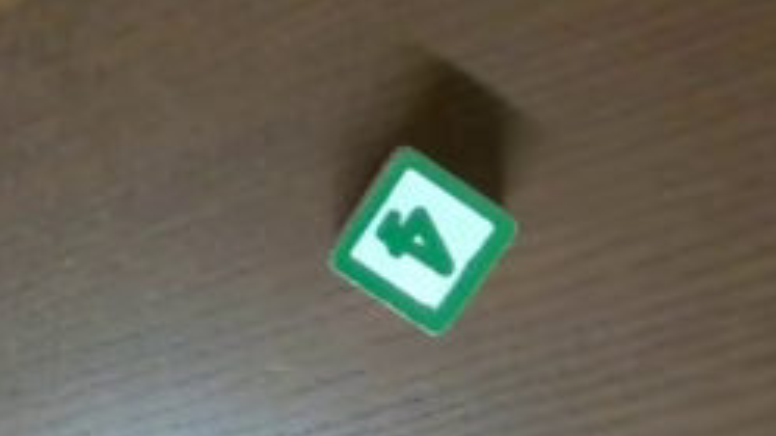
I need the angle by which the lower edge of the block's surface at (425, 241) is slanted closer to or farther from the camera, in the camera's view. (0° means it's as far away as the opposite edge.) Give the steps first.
Normal (right, down, forward): x=0.00, y=0.10, z=-1.00
Result: 7 degrees farther from the camera.

